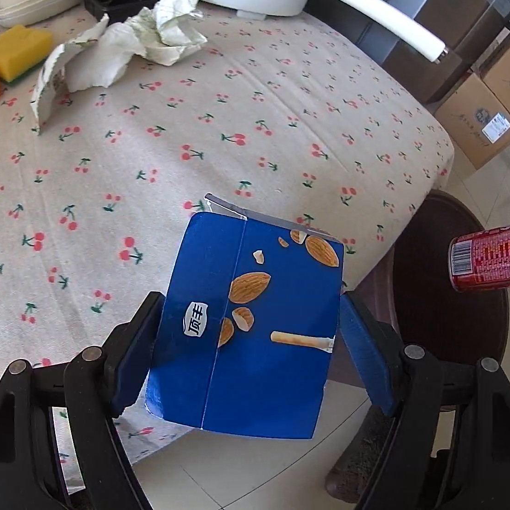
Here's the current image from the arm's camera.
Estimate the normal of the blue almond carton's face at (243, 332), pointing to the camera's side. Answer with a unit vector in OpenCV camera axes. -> [0.23, -0.26, -0.94]
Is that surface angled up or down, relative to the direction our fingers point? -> Up.
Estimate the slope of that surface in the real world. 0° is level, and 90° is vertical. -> 4°.
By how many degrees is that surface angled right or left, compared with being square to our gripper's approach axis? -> 16° right.
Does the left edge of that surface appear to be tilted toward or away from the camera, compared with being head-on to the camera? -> Toward.
